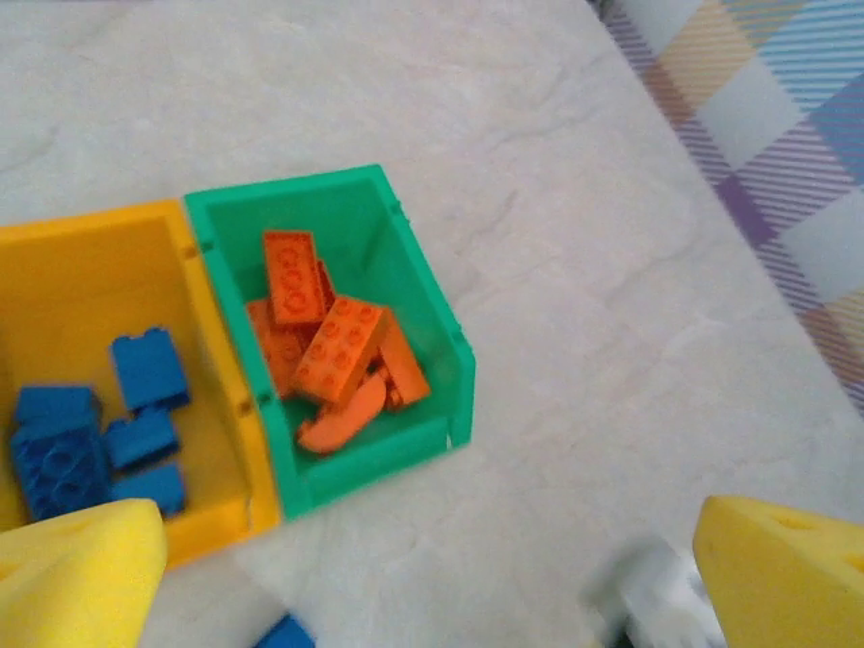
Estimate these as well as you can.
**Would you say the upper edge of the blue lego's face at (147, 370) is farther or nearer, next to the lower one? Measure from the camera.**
farther

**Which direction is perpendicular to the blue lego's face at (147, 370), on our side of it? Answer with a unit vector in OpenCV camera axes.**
x=0.29, y=-0.40, z=-0.87

